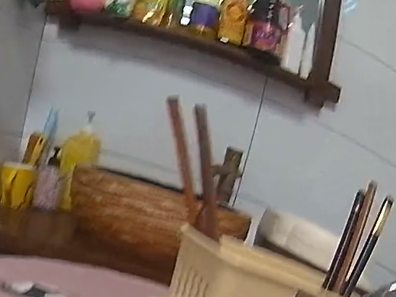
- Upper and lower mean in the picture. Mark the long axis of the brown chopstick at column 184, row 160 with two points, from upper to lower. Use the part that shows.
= column 171, row 96 and column 194, row 225
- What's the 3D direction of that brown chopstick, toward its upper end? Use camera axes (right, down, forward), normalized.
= x=-0.12, y=-0.99, z=0.10
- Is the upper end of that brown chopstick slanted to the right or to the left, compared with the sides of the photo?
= left
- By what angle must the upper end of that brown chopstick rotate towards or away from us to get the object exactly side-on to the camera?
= turn it towards us by 4°
